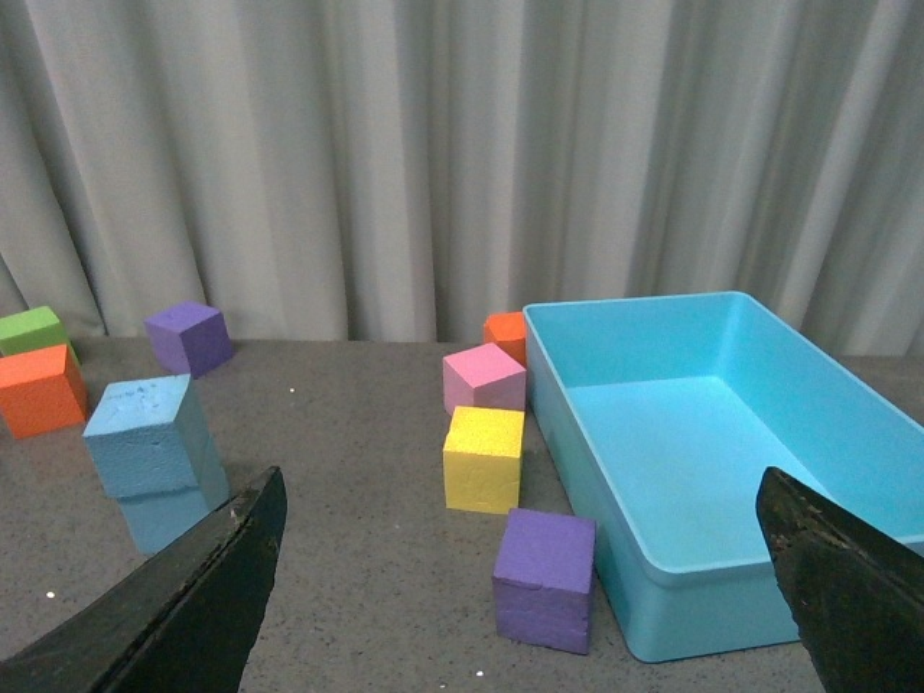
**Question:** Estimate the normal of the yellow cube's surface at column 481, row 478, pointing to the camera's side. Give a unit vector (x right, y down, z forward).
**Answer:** (-0.19, 0.54, -0.82)

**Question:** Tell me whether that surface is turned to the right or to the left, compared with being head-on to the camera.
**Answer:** left

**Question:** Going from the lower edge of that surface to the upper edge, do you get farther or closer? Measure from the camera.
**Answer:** closer

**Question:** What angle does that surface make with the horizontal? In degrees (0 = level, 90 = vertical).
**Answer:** 87°

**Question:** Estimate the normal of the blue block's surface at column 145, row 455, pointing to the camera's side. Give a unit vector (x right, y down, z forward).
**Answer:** (0.24, 0.53, -0.81)

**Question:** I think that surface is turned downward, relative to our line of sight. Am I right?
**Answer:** yes

